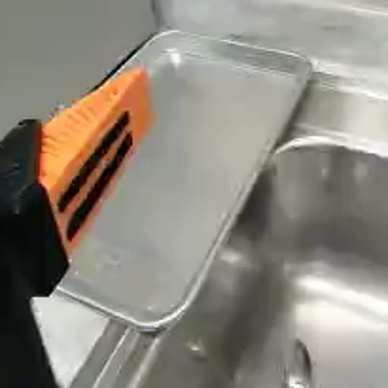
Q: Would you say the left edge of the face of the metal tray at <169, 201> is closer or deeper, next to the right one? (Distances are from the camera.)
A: Deeper
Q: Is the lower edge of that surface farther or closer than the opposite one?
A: Closer
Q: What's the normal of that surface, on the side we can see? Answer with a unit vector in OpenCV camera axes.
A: (-0.21, -0.60, -0.77)
